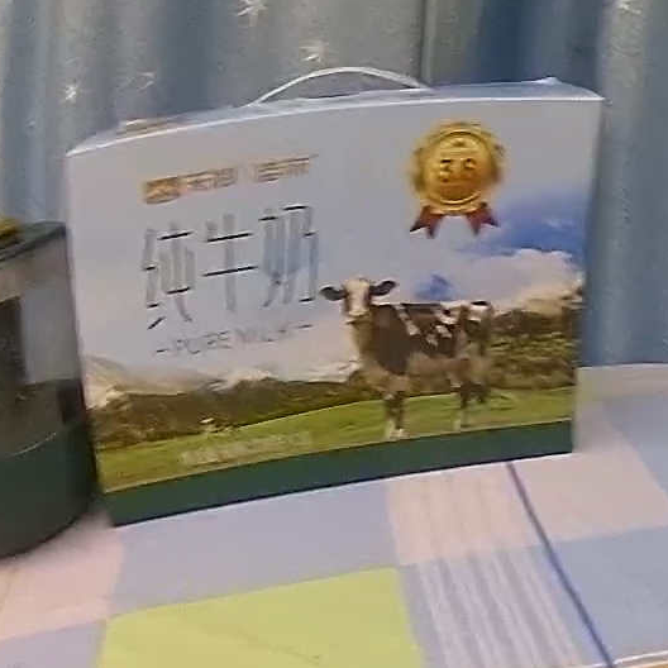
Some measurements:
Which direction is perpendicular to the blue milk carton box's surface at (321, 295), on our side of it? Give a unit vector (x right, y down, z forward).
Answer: (0.01, 0.26, -0.97)
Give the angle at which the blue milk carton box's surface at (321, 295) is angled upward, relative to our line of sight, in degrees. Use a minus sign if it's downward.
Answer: -13
